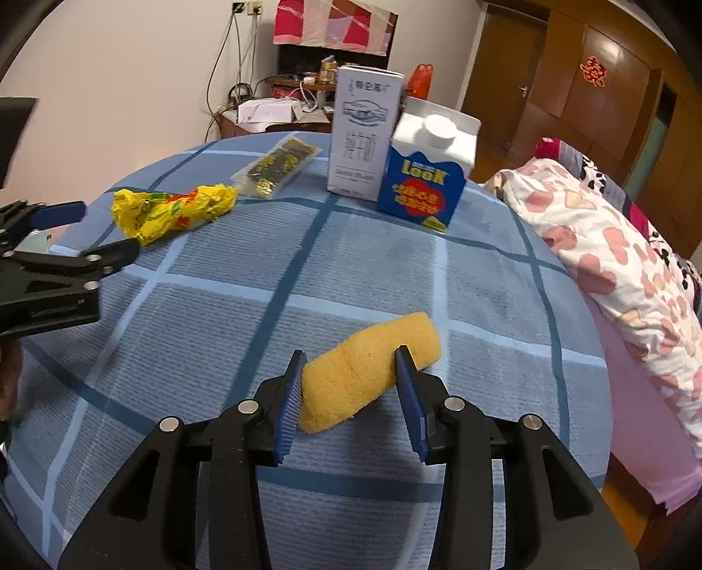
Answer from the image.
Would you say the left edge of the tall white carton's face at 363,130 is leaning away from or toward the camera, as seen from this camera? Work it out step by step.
Normal (right, down, forward): (-0.21, 0.72, -0.66)
Result: Away from the camera.
